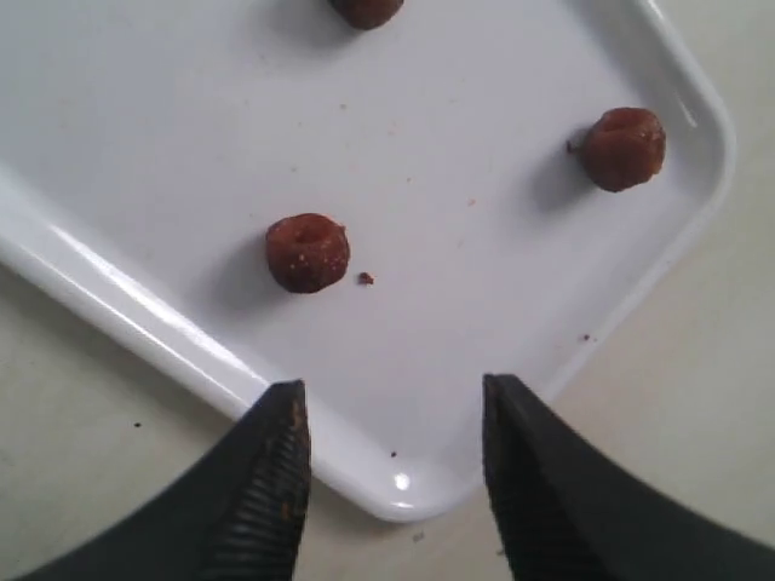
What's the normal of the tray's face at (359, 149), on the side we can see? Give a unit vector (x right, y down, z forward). (0.30, 0.27, -0.92)
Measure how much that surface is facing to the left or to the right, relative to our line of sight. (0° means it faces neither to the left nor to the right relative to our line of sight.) 15 deg right
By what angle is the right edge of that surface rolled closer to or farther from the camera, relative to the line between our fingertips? 17 deg farther
